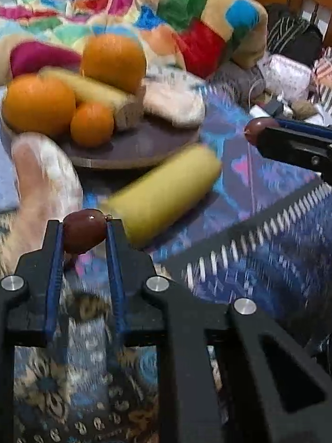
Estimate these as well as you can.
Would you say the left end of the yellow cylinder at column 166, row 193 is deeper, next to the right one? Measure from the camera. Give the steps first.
Ends: left column 116, row 232; right column 214, row 151
Axis, right to left (right, down, forward): (-0.61, 0.54, -0.58)
Result: No
